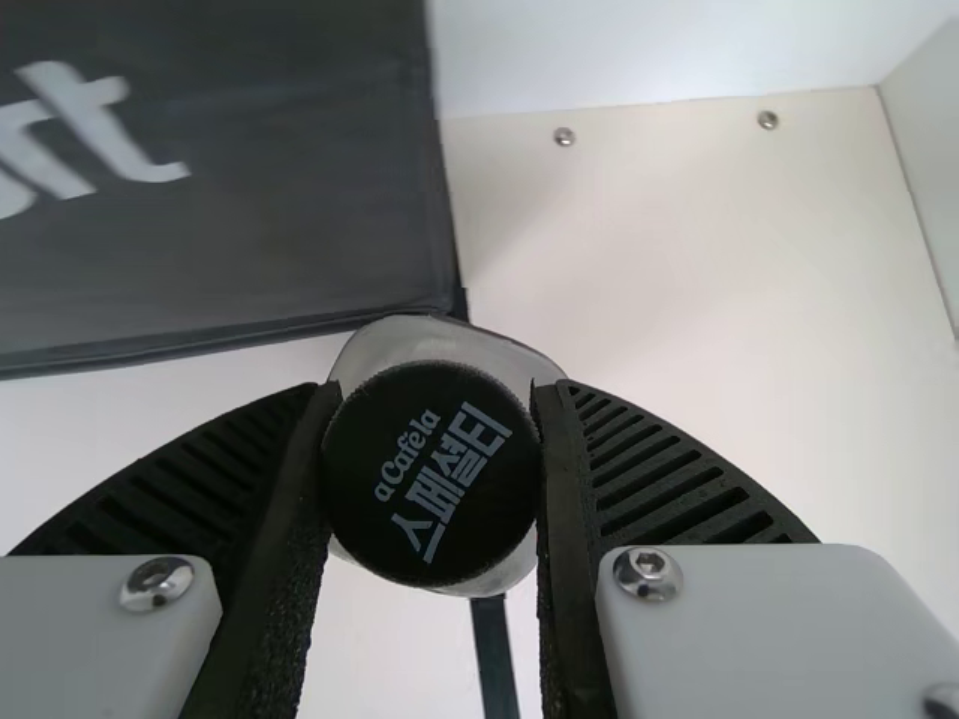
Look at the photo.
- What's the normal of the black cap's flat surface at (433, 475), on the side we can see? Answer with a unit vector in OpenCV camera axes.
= (-0.03, 0.05, -1.00)
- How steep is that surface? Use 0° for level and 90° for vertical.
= 17°
